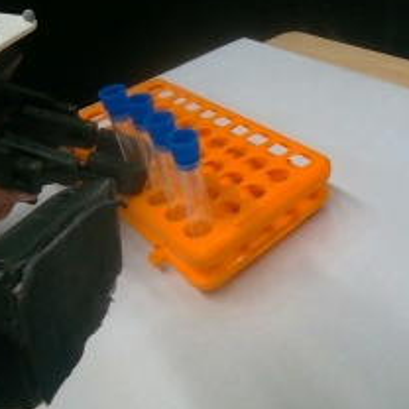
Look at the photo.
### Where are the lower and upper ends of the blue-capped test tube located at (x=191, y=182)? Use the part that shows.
(x=202, y=236) and (x=181, y=128)

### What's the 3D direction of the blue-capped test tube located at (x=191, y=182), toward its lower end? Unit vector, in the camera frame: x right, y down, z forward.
(0.12, 0.69, 0.71)

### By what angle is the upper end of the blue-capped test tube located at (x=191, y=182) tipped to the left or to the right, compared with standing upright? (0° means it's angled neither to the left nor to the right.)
to the right by 4 degrees

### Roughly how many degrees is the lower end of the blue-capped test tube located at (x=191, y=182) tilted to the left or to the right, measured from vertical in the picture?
to the right by 11 degrees

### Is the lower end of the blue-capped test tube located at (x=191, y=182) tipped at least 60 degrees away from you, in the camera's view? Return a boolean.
false

